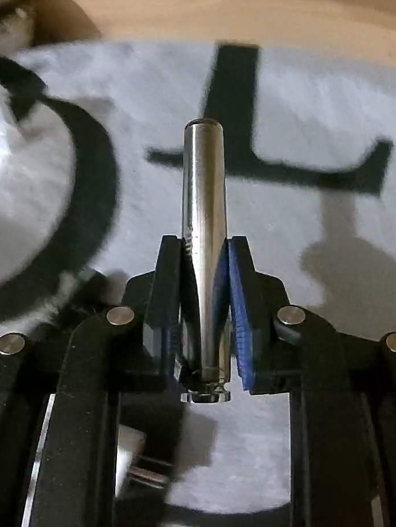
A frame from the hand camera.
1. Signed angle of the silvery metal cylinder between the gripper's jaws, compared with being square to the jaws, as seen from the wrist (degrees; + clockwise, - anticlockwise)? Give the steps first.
Ends: upper [202, 119]; lower [206, 402]
Axis, lower to upper (right, down, forward): (-0.01, -0.98, 0.20)
Fingers: (0.00, -0.52, 0.86)
Result: -1
